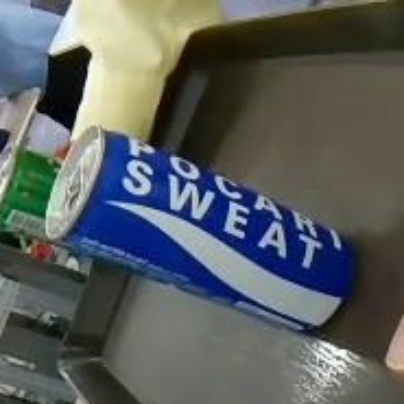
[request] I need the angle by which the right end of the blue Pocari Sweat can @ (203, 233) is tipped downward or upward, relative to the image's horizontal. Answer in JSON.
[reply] {"direction": "down", "degrees": 21}
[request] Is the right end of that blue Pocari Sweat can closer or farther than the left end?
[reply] farther
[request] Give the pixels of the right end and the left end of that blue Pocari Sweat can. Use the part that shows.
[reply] (348, 293) and (56, 180)
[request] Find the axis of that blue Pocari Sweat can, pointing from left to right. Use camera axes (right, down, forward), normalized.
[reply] [0.87, 0.36, 0.35]
